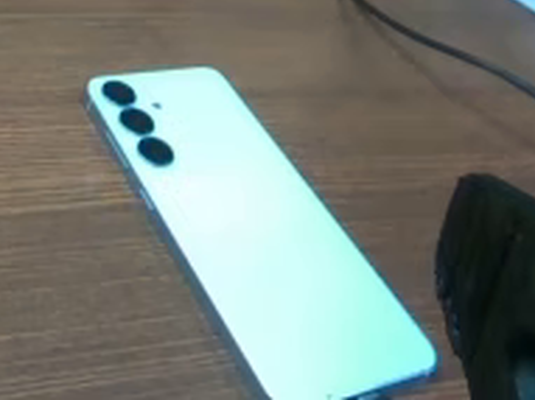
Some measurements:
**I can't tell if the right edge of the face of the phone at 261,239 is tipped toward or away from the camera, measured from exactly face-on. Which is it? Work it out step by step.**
Normal (right, down, forward): [0.38, -0.65, -0.66]
Result: away from the camera

